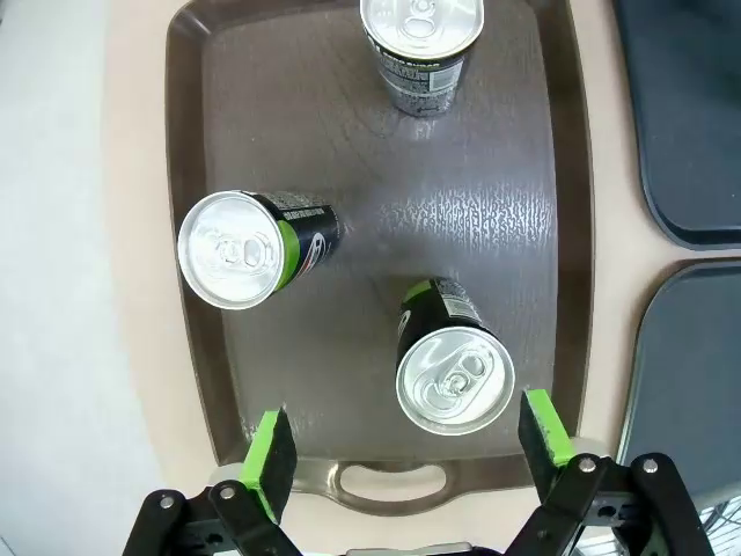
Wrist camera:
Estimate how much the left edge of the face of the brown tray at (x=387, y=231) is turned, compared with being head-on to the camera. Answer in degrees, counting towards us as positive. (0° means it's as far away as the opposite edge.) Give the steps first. Normal (right, down, forward): [-0.10, 0.19, -0.98]
Result: -4
